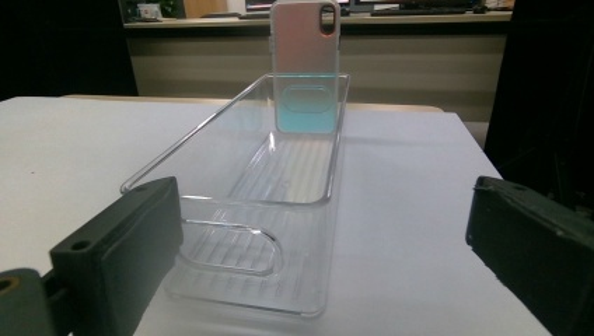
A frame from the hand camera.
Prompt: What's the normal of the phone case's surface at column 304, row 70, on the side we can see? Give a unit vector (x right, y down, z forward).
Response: (-0.14, 0.47, -0.87)

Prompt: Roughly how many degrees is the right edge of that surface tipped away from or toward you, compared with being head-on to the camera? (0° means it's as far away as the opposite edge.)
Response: 7° toward me

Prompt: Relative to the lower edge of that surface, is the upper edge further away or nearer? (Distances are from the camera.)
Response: nearer

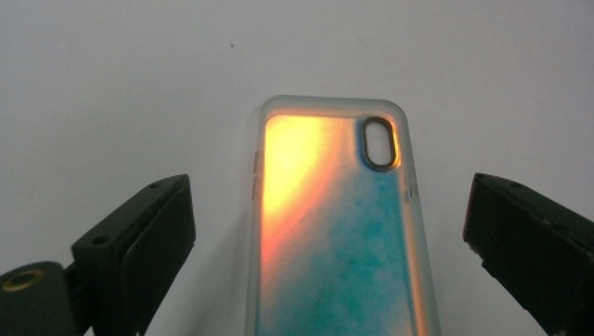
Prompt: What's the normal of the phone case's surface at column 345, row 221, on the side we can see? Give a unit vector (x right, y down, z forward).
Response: (0.09, -0.39, -0.92)

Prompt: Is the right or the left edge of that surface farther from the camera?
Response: the right edge

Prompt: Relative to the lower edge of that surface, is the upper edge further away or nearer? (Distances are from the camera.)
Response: further away

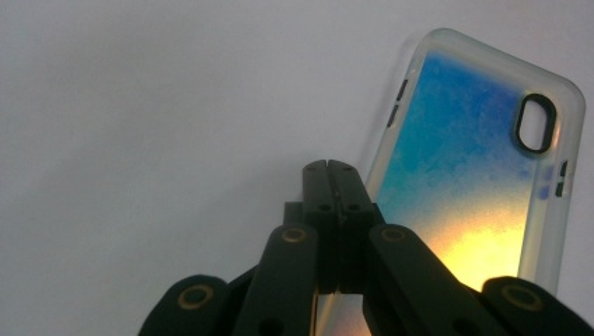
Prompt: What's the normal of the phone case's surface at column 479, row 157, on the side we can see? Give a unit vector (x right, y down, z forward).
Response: (0.15, -0.24, -0.96)

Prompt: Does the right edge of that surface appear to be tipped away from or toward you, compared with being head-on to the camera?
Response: away from me

